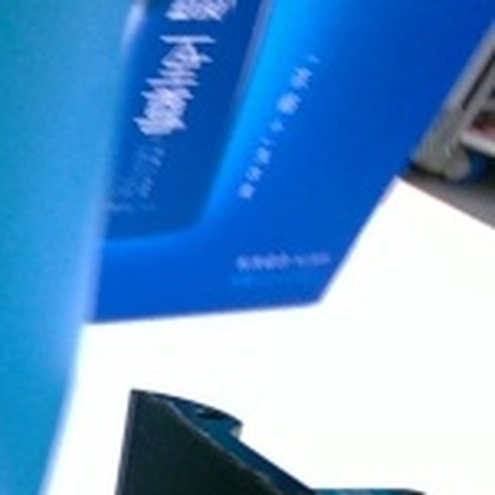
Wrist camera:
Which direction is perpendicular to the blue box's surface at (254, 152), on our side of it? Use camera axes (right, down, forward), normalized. (0.52, 0.56, -0.65)
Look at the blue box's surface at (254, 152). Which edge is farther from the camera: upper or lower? the lower edge
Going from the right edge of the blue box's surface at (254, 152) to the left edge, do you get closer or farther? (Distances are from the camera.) closer
